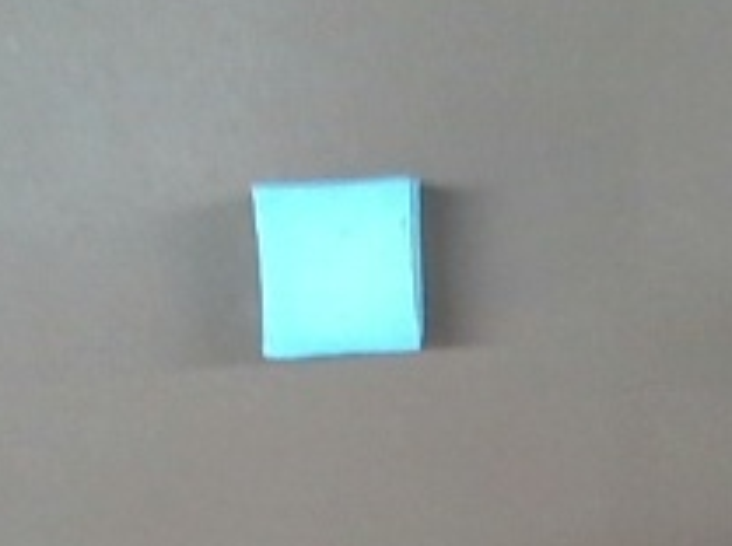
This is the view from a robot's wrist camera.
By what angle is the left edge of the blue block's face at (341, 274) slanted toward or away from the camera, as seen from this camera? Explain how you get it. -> Normal (right, down, forward): x=-0.04, y=0.04, z=-1.00
Result: away by 3°
